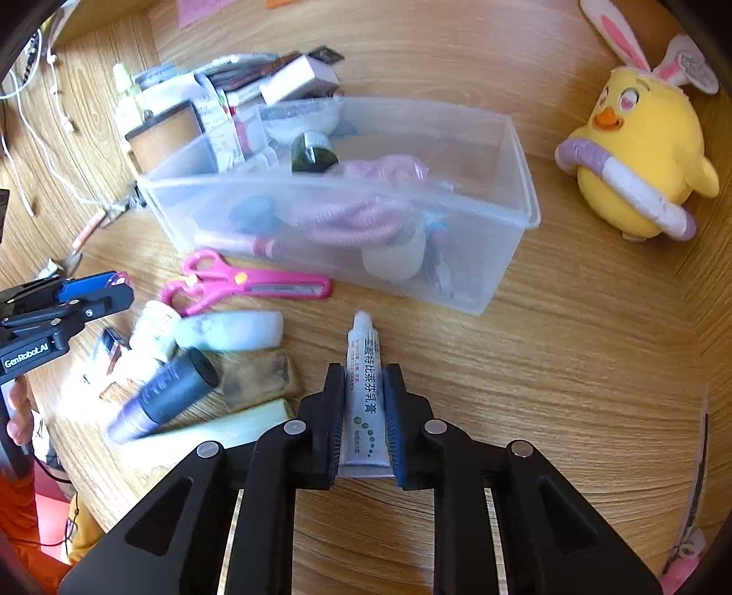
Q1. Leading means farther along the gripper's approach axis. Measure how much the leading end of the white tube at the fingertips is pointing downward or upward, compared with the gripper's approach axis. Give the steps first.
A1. Ends: upper (x=363, y=311); lower (x=363, y=467)
Axis, lower to upper (right, down, forward): [-0.01, -0.54, 0.84]
Fingers: [-0.02, -0.23, 0.97]
Result: 19 deg upward

